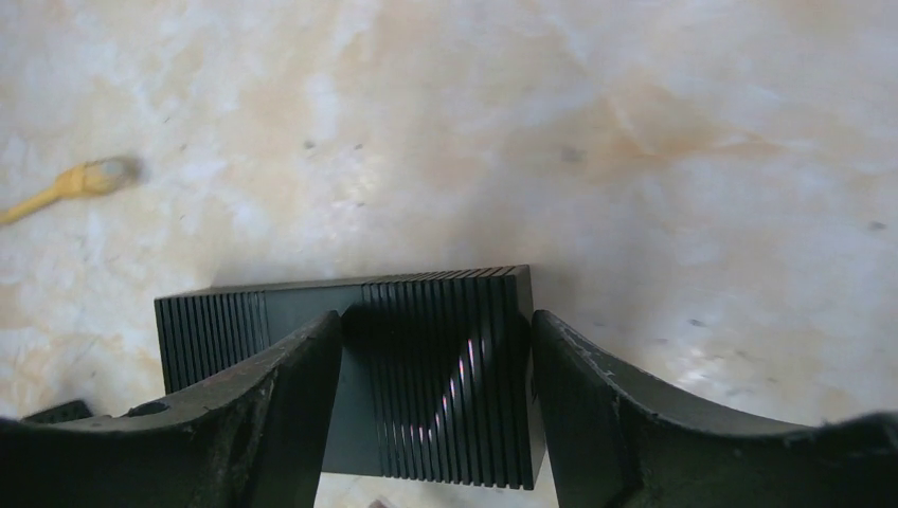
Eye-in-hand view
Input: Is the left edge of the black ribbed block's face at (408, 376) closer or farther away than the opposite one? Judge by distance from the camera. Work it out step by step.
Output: Normal (right, down, forward): [-0.30, 0.04, -0.95]
Result: Farther away
